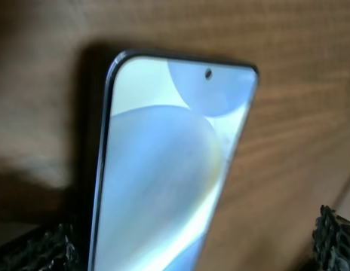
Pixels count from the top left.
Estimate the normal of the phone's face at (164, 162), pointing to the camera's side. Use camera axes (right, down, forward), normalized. [0.57, 0.41, -0.71]
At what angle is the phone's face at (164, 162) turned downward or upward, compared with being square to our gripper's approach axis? 6° down
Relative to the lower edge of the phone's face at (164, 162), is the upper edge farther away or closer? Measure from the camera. Closer
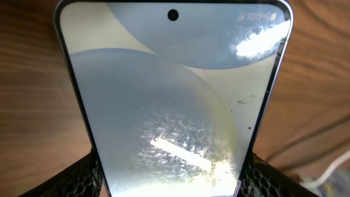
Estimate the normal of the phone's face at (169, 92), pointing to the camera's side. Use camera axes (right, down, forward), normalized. [0.00, 0.49, -0.87]
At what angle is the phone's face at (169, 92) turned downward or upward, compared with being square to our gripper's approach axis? 3° down
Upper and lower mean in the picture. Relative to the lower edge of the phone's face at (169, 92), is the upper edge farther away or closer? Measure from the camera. Closer
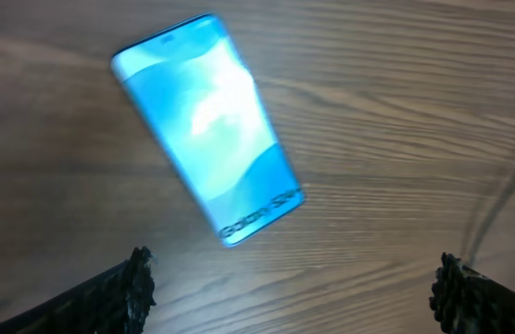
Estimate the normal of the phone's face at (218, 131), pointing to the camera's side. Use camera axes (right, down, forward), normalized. [0.24, 0.19, -0.95]
